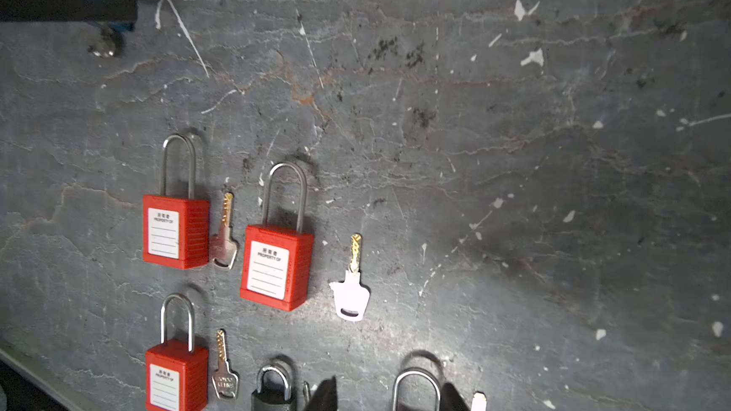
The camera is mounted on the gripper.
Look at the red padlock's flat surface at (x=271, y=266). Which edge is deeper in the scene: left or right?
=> The left edge
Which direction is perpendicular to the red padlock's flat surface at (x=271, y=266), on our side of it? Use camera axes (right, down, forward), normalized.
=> [-0.32, 0.01, -0.95]
